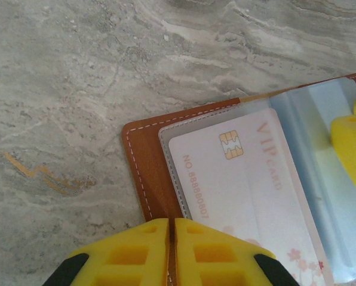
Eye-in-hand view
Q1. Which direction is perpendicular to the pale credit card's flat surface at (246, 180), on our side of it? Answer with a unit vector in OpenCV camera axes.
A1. x=0.20, y=-0.13, z=-0.97

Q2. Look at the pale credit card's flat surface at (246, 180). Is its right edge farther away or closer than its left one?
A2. Farther away

